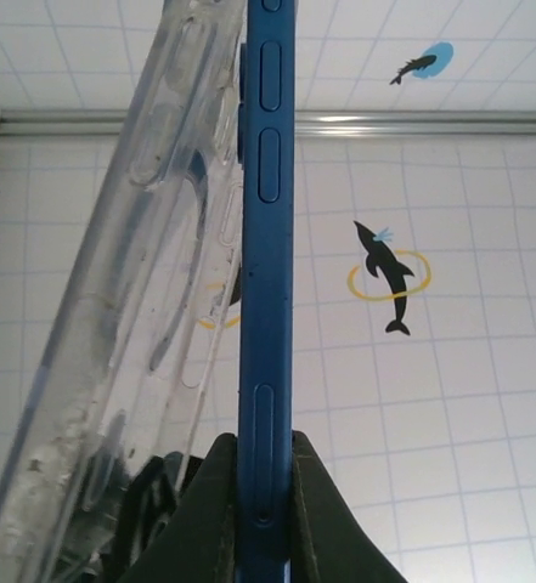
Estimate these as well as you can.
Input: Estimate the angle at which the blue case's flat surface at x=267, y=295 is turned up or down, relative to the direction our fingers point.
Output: 31 deg up
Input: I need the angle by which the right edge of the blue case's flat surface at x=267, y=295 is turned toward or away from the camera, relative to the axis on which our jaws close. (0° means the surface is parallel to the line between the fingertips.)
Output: 8 deg away
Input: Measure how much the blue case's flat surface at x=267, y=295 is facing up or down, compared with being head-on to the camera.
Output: 4 deg up
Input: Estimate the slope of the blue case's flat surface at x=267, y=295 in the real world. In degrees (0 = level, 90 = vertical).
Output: 90 deg
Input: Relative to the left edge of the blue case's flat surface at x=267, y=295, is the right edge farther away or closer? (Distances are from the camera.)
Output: Farther away
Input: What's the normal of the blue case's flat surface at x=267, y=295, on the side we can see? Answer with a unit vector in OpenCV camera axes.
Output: x=0.16, y=-0.07, z=-0.99
